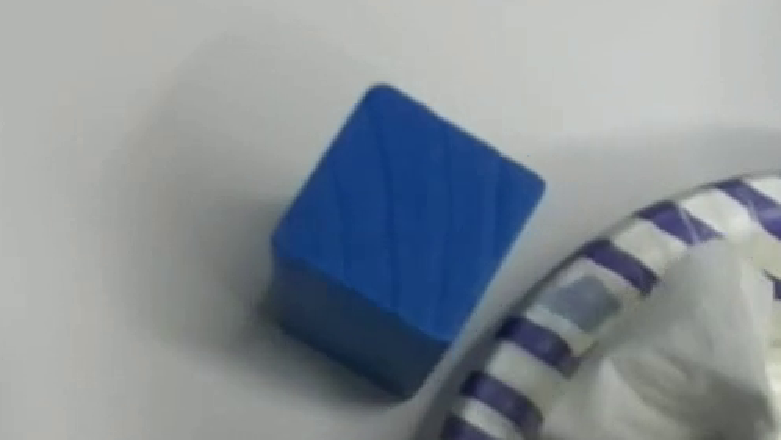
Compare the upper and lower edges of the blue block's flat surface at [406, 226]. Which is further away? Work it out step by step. Normal (right, down, forward): (0.14, -0.22, -0.96)
Result: Upper.
